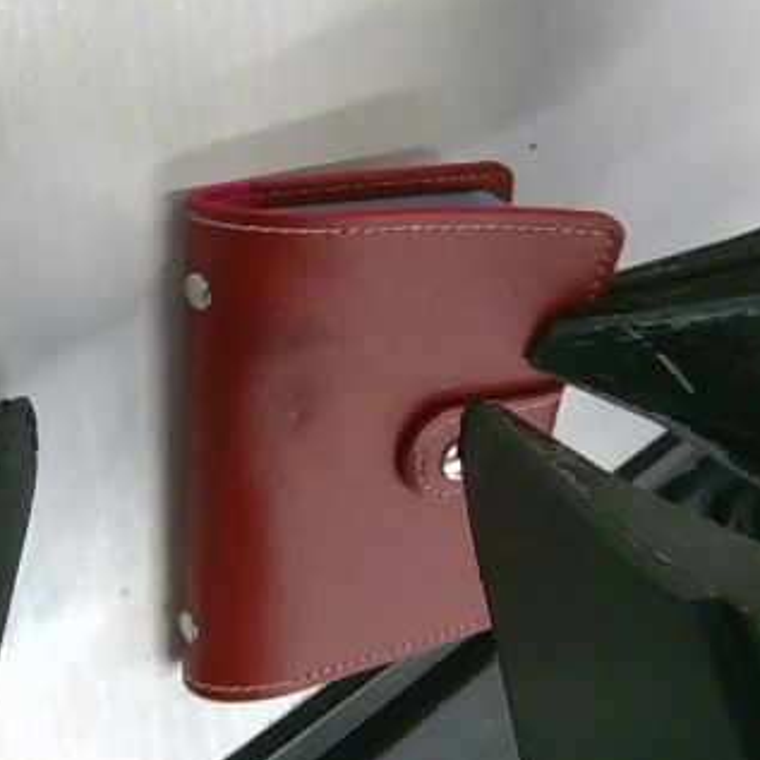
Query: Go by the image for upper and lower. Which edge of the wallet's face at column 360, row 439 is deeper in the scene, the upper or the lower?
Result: lower
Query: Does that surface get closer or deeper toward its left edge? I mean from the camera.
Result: closer
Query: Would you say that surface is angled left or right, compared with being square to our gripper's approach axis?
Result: right
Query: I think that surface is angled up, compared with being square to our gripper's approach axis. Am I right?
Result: yep
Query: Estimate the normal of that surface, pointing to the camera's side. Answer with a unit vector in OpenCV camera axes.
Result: [0.48, 0.44, -0.76]
